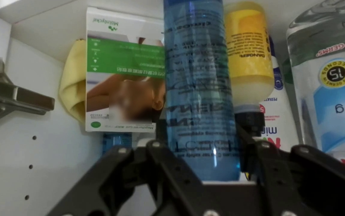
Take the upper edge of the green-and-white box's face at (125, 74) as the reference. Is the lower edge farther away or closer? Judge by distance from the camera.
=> farther away
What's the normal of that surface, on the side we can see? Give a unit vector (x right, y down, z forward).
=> (0.21, 0.72, -0.66)
